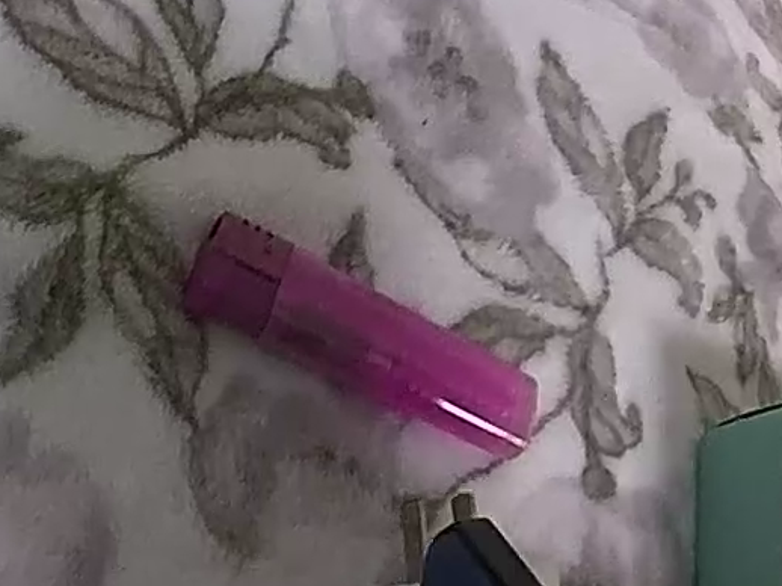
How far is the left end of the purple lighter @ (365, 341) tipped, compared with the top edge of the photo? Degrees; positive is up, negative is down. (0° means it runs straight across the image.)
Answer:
28
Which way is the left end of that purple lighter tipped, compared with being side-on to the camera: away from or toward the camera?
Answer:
toward
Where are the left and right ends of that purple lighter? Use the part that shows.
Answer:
(197, 254) and (531, 431)
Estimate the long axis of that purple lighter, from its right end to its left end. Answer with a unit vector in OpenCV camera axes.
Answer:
(-0.79, -0.43, -0.43)
